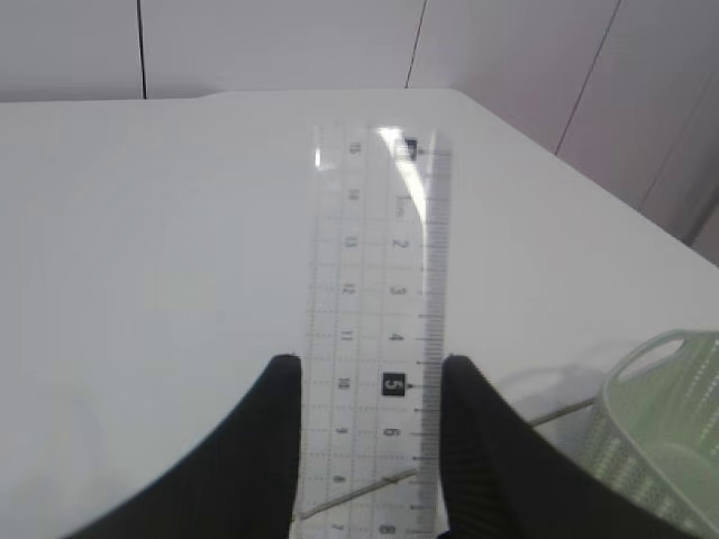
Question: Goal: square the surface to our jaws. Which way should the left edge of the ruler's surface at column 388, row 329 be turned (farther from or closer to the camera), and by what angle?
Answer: 0 deg

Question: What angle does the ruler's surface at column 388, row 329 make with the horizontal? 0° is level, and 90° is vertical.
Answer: 57 deg

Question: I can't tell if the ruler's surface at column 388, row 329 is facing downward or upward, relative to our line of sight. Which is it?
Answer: downward

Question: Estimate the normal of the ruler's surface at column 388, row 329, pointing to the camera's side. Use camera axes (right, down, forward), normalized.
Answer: [-0.01, 0.07, -1.00]

